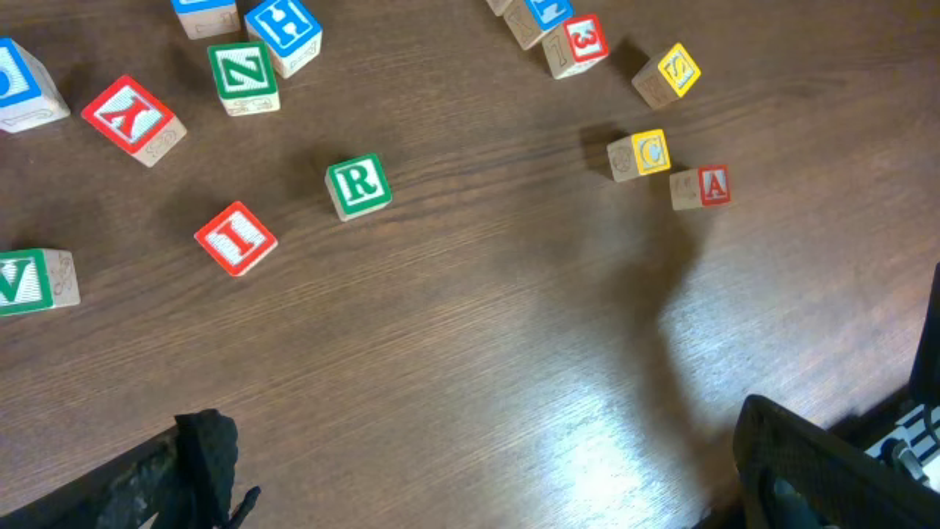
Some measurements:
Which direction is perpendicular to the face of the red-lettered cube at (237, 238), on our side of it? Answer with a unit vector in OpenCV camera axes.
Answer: [0.33, -0.01, -0.94]
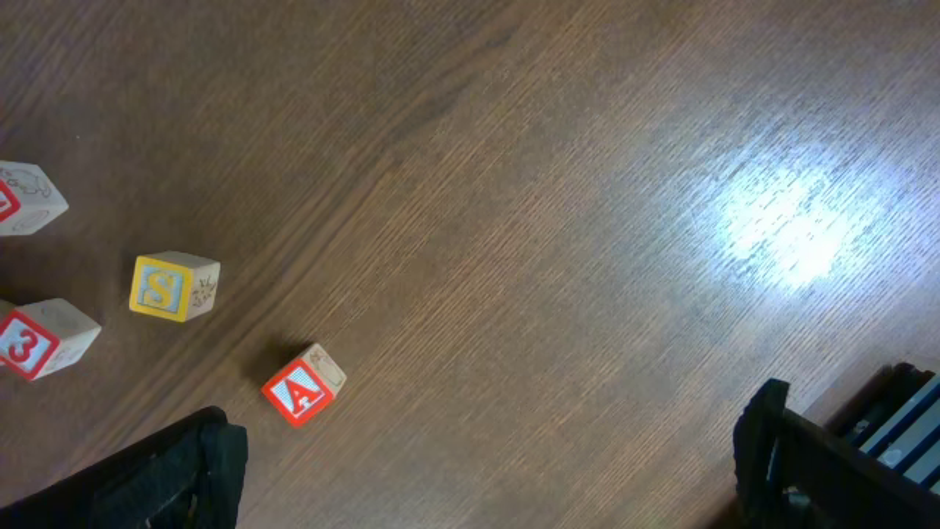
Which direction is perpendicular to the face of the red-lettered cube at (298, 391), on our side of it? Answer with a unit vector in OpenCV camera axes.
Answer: [0.04, 0.12, -0.99]
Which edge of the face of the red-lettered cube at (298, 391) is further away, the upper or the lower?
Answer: lower
